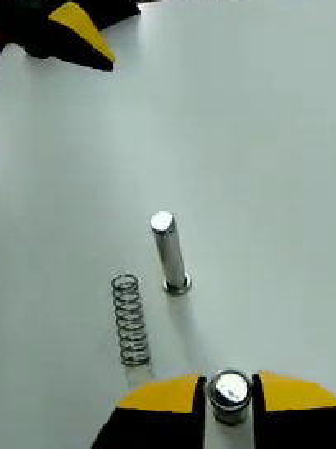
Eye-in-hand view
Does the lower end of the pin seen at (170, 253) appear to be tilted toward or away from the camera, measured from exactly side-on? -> away
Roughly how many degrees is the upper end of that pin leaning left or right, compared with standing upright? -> 0 degrees
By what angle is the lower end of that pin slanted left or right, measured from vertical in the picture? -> 13 degrees right
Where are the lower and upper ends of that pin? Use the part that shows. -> (180, 294) and (161, 211)
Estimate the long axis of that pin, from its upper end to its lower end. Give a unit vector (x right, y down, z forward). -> [0.13, 0.63, 0.77]
